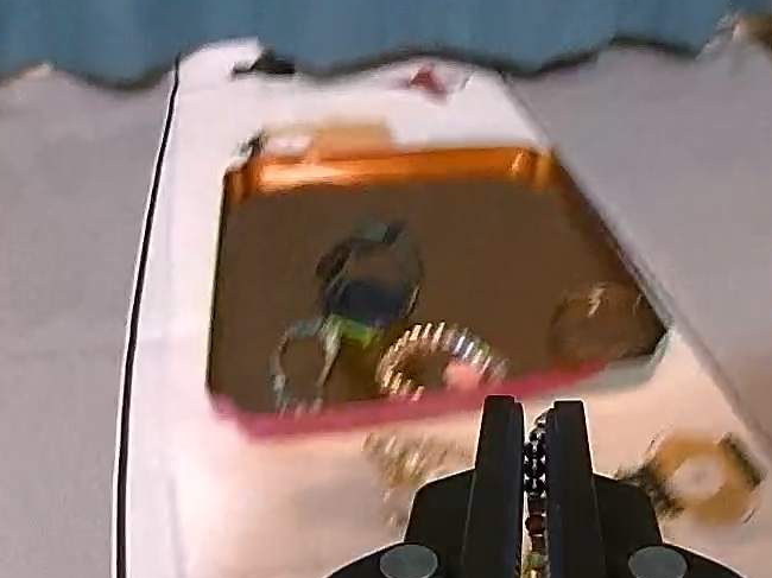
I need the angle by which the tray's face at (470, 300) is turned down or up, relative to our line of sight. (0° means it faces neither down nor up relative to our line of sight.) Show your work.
Normal (right, down, forward): [-0.03, -0.79, -0.61]
Result: up by 51 deg
